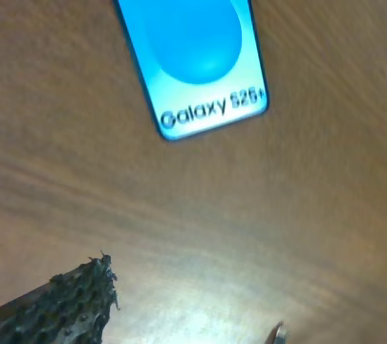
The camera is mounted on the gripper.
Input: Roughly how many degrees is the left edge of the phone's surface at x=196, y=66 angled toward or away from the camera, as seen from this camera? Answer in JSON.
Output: {"direction": "toward", "degrees": 14}
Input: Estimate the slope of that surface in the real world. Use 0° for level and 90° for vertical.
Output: 2 deg.
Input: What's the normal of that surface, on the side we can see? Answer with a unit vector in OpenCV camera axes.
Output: (0.23, 0.23, -0.95)
